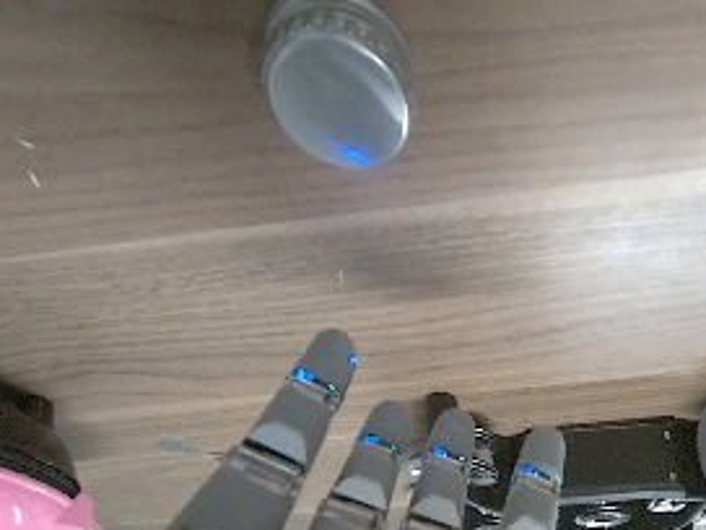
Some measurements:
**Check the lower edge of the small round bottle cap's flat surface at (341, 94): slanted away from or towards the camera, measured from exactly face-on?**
away from the camera

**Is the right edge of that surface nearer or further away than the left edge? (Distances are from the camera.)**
nearer

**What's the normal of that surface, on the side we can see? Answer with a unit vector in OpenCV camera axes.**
x=-0.13, y=0.69, z=-0.71

